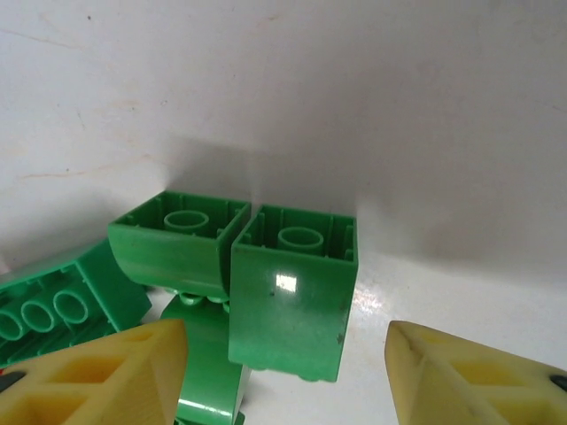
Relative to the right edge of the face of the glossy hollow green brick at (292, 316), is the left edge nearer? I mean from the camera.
no
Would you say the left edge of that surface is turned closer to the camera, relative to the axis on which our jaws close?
no
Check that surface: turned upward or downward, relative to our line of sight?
down
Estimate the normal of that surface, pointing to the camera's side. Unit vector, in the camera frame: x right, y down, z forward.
x=-0.18, y=0.33, z=-0.93
